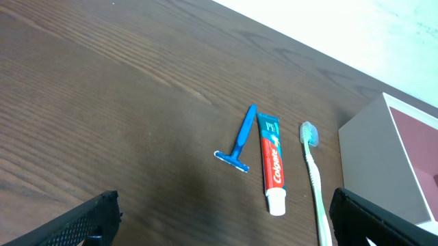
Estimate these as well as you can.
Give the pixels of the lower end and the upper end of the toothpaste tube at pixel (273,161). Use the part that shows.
(277,215) and (269,112)
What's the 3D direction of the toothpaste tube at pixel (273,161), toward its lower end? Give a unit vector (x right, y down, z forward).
[-0.09, 0.75, -0.65]
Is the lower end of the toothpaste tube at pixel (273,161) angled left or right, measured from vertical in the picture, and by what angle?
5° right
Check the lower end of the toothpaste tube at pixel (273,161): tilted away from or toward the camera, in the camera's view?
toward the camera
